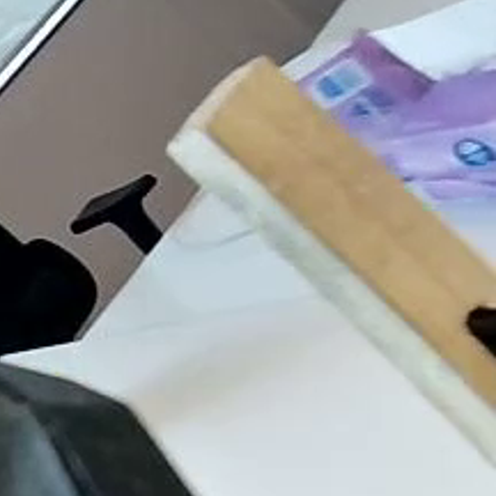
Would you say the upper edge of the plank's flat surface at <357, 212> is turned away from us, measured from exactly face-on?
yes

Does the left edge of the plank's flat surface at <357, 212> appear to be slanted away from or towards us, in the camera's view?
towards

